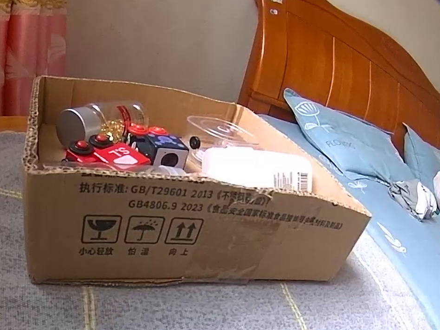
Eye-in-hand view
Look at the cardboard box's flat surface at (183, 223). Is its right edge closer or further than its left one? Further.
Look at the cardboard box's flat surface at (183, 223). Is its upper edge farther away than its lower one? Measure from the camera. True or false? False.
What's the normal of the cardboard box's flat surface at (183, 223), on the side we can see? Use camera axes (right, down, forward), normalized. (0.41, 0.47, -0.78)
